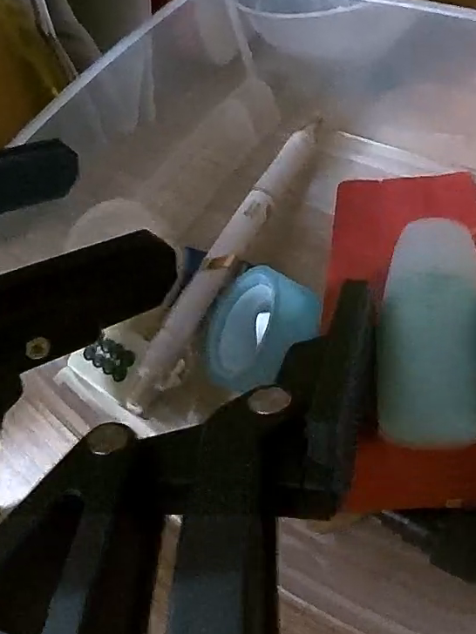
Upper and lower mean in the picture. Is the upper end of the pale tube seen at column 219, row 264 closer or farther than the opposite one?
Farther.
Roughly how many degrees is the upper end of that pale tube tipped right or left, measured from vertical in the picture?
Right by 33 deg.
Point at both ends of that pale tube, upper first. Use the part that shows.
column 317, row 121 and column 130, row 409
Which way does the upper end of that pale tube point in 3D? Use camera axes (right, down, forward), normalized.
(0.47, -0.79, 0.39)
